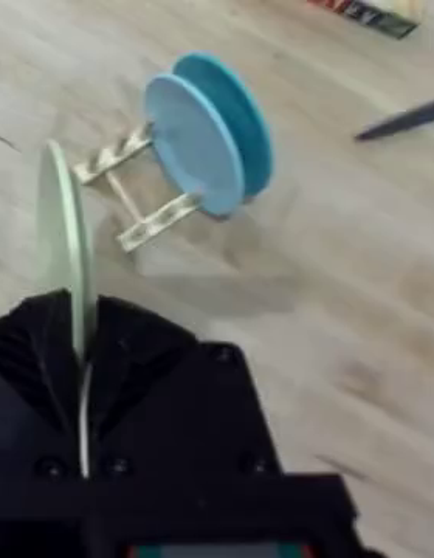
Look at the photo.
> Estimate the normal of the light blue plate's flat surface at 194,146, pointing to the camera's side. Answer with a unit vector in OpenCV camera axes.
(-0.74, 0.57, -0.35)
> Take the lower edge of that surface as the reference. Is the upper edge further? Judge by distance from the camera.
No.
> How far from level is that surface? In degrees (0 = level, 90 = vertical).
82 deg.
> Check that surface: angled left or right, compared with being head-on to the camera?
Left.
